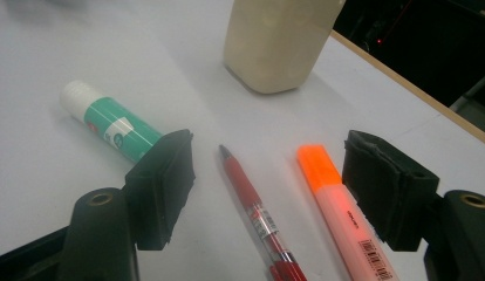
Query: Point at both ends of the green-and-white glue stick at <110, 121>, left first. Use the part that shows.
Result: <64, 88> and <149, 150>
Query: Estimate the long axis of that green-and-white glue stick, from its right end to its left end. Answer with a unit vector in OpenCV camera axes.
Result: [-0.81, -0.53, 0.24]
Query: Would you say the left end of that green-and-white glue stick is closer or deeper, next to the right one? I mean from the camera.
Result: deeper
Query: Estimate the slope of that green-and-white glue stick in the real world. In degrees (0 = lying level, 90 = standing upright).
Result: 0 deg
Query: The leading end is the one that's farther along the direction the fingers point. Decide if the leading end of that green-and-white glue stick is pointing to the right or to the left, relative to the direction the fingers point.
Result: to the left
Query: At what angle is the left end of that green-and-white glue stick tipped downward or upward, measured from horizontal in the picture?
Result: 37 deg upward
